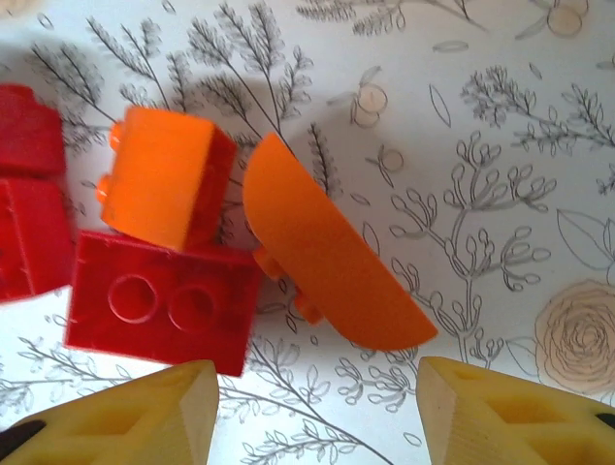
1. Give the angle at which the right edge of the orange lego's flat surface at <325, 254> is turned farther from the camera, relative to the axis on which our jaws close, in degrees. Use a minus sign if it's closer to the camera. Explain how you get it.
Normal (right, down, forward): (0.00, 0.08, -1.00)
Line between the fingertips: (1.00, -0.02, -0.01)
Result: 1
